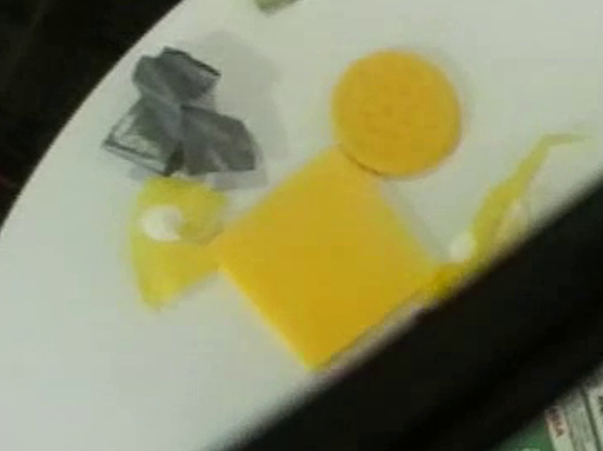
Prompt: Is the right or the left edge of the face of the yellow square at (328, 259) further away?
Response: The left edge

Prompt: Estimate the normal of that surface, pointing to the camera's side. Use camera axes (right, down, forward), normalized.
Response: [-0.29, -0.05, -0.95]

